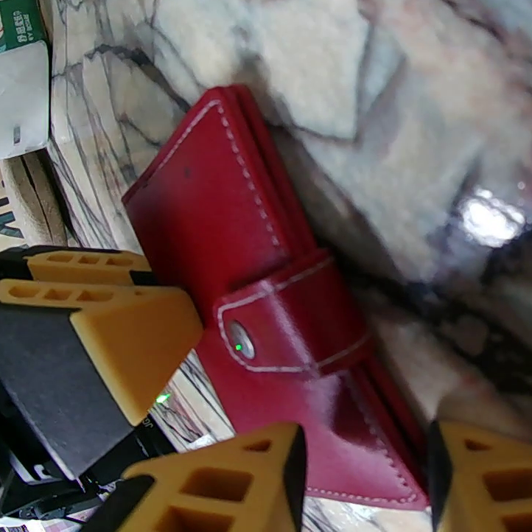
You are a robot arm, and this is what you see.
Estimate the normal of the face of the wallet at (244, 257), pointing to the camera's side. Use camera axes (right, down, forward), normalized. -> [-0.77, 0.36, -0.52]
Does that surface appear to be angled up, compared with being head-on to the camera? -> Nope.
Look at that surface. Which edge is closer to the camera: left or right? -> Right.
